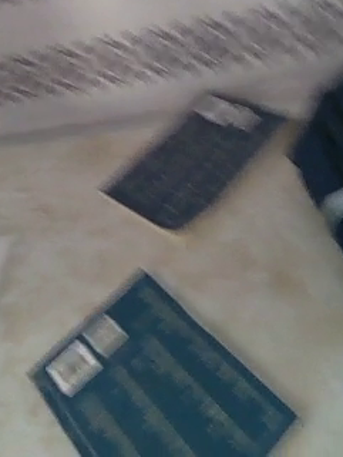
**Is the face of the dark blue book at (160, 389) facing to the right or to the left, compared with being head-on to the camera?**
Left.

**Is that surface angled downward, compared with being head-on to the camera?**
No.

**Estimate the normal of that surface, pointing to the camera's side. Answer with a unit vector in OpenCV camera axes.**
[-0.31, -0.59, -0.75]

